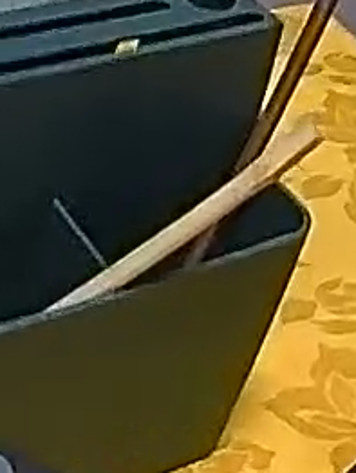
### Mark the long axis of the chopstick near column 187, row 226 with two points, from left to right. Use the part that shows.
column 51, row 319 and column 319, row 129

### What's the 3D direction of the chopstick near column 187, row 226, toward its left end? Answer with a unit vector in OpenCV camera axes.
x=-0.78, y=0.53, z=0.35

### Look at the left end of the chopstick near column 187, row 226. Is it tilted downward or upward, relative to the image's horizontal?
down

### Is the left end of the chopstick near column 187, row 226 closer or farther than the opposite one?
farther

